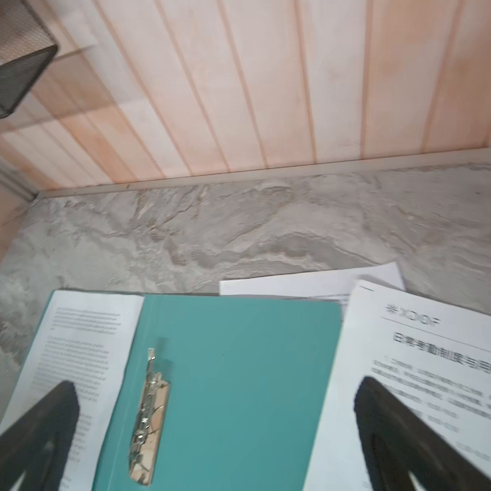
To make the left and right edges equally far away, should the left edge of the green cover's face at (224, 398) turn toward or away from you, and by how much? Turn it 20° toward me
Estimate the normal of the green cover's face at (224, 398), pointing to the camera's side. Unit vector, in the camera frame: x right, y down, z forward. (-0.29, -0.45, -0.84)
